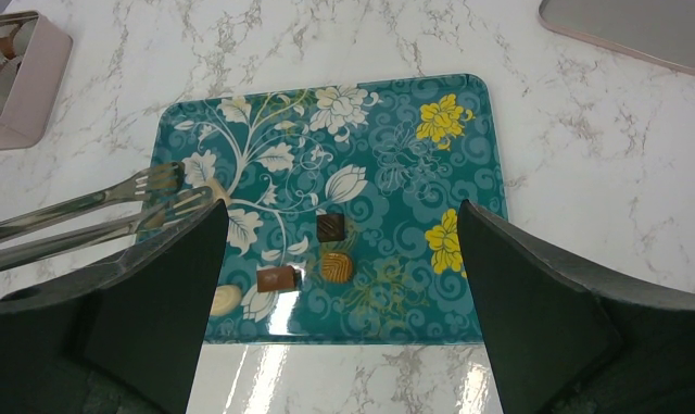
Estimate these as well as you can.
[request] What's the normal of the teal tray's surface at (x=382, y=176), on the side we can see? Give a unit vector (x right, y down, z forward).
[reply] x=-0.18, y=-0.28, z=-0.94
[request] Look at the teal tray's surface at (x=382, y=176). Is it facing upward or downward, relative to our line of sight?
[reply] Up.
